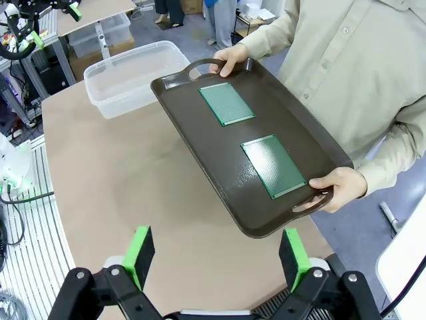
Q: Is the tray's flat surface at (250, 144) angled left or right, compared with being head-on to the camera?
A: Right.
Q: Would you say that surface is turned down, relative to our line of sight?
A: No.
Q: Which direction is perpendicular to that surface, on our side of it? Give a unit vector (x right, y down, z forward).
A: [0.09, -0.52, -0.85]
